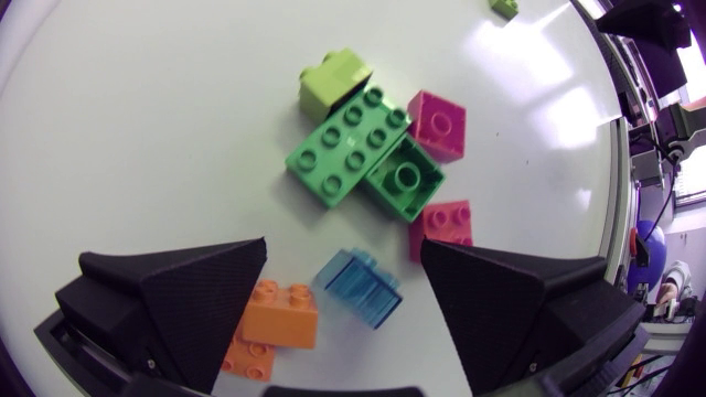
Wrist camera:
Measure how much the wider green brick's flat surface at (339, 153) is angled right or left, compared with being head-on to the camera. right by 9 degrees
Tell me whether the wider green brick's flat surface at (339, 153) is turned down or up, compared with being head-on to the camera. up
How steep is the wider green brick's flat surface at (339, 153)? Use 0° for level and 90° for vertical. 1 degree
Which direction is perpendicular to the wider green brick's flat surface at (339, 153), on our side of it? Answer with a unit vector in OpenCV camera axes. (0.21, -0.09, -0.97)
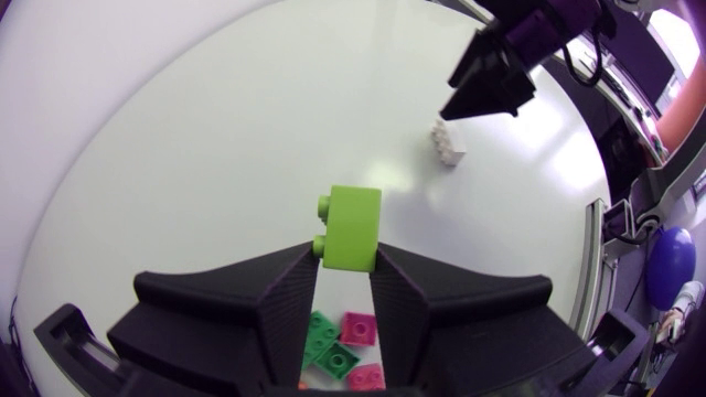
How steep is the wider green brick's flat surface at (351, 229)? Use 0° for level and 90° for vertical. 16 degrees
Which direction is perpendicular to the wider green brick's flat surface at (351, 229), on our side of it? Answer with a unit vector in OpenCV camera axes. (0.00, -0.16, -0.99)
